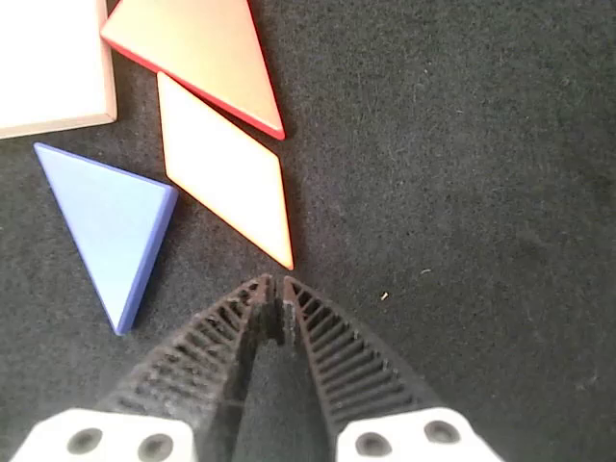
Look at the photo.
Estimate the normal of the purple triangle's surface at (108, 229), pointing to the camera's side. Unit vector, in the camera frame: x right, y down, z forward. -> x=-0.01, y=-0.03, z=-1.00
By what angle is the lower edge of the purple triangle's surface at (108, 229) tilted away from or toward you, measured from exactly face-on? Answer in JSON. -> {"direction": "toward", "degrees": 2}
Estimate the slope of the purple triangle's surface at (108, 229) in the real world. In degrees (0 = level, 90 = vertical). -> 2°
